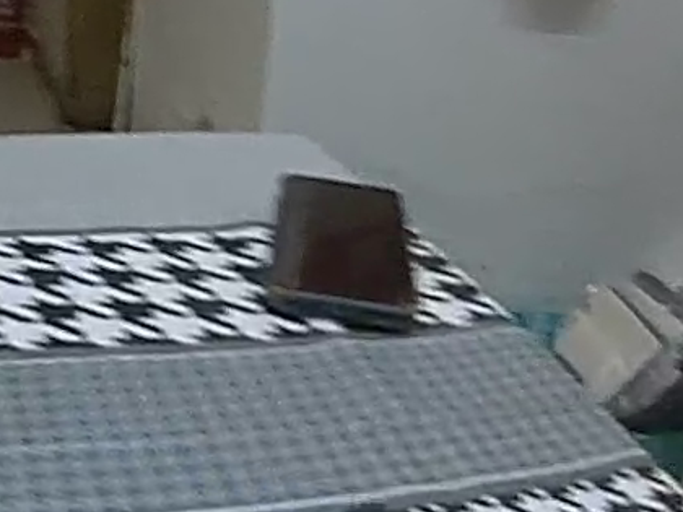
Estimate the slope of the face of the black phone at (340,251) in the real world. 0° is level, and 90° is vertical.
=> 1°
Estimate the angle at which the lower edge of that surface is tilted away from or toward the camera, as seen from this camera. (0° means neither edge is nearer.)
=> 66° toward the camera
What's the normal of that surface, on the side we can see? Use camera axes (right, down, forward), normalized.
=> [0.15, -0.90, -0.41]
